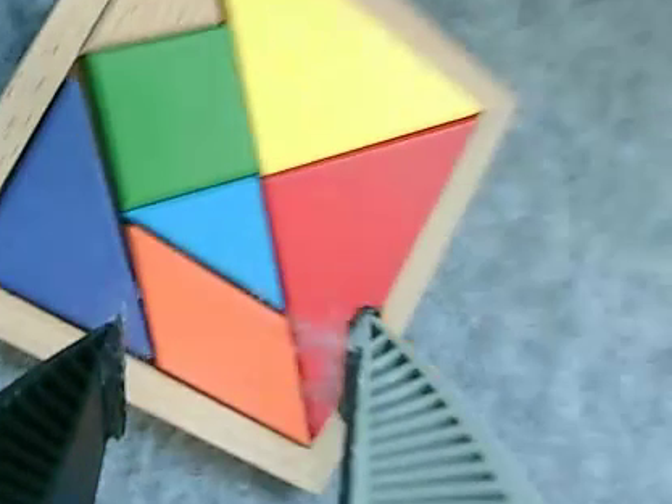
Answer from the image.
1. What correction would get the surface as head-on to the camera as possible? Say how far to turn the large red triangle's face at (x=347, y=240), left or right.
turn it left by 36 deg
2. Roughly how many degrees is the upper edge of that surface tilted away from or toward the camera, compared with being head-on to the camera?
toward the camera by 5 deg
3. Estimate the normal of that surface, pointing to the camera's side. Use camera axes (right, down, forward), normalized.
x=0.57, y=0.09, z=-0.81
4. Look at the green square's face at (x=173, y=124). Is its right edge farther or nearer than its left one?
farther
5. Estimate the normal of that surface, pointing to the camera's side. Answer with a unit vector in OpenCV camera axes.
x=0.55, y=0.09, z=-0.83
